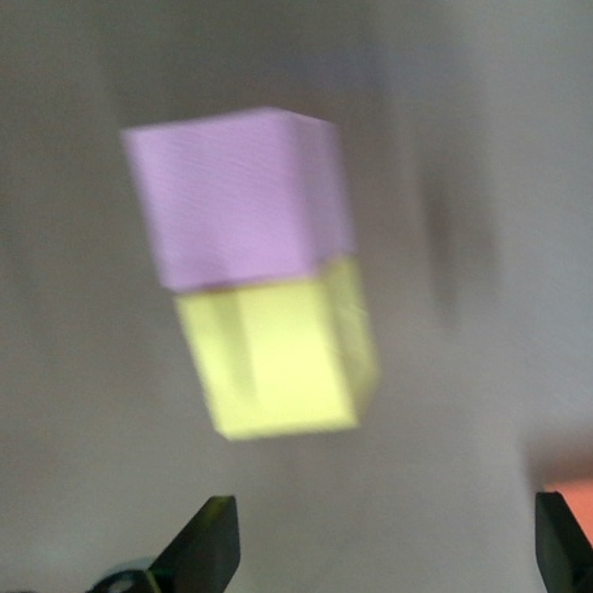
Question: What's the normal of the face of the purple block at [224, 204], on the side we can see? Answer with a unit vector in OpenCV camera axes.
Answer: x=-0.29, y=0.25, z=-0.92

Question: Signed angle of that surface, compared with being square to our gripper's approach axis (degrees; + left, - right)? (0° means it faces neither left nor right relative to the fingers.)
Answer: 4

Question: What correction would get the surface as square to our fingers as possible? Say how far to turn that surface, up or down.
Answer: Turn it 10 deg up

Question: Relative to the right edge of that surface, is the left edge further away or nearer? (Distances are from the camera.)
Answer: Further away

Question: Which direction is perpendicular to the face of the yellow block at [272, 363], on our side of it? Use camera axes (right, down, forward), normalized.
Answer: x=-0.29, y=0.24, z=-0.92

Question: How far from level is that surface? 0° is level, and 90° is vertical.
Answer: 2 deg

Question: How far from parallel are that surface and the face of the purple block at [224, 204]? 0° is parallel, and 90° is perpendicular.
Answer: 0 deg

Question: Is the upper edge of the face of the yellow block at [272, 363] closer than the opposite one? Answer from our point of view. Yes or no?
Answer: Yes

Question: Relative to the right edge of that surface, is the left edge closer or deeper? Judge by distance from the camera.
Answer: Deeper

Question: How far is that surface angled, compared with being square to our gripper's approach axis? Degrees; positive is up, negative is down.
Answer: -9

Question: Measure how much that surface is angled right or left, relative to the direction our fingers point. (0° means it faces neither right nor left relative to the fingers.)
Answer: 5 deg left

